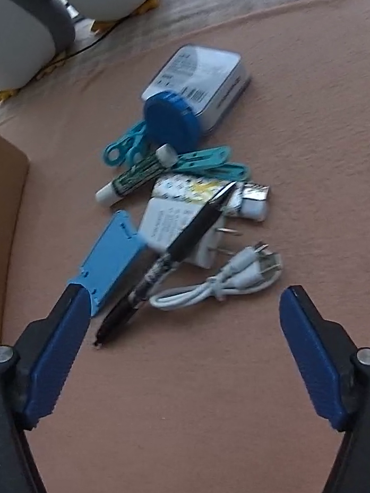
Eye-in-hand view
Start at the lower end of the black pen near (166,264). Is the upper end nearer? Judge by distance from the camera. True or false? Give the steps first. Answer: Ends: upper (238,181); lower (92,344)
Axis, lower to upper (right, down, forward): [0.62, -0.70, -0.34]
Result: True.
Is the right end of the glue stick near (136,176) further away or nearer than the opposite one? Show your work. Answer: Ends: right (175,151); left (97,202)
Axis, left to right (right, down, forward): [0.81, -0.41, -0.41]
Result: Nearer.
